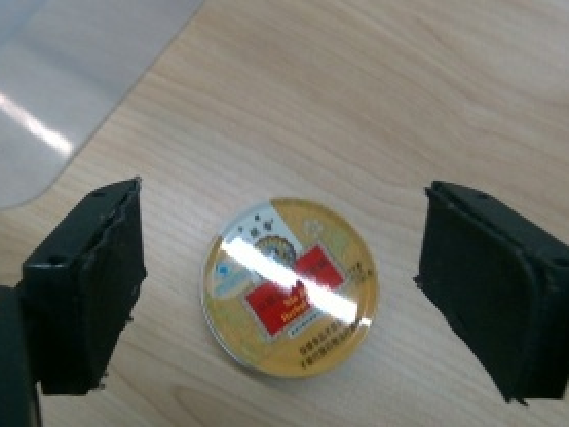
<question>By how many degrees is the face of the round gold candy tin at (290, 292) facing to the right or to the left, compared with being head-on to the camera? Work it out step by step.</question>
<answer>Normal (right, down, forward): (0.11, -0.29, -0.95)
Result: Right by 7°.</answer>
